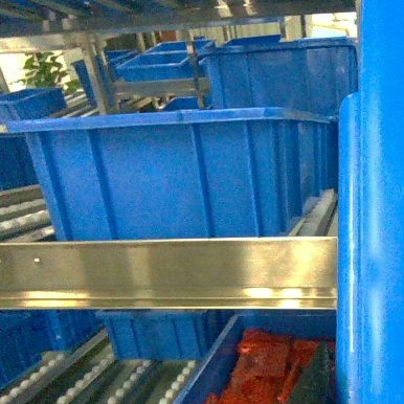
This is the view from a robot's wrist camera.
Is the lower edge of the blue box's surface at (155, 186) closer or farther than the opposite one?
Farther.
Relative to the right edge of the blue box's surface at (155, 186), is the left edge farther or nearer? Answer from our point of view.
Farther.
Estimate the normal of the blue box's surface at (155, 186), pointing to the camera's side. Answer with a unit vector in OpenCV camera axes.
(-0.36, 0.34, -0.87)
